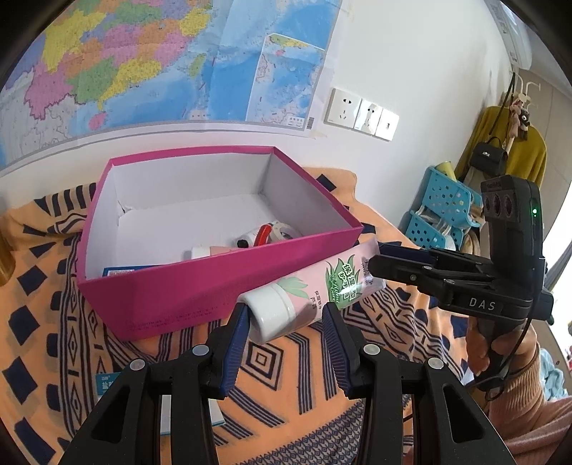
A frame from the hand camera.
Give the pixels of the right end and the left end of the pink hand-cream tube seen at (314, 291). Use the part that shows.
(384, 254) and (243, 324)
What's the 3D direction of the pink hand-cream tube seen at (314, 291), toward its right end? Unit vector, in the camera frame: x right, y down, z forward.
[0.77, -0.18, 0.61]
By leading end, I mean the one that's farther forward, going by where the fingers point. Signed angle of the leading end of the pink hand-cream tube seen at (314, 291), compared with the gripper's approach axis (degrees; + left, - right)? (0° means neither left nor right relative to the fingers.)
-51
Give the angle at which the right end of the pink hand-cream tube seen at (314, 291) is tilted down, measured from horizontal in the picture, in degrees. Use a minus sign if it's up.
-26
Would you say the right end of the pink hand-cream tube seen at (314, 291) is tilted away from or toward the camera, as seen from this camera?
away
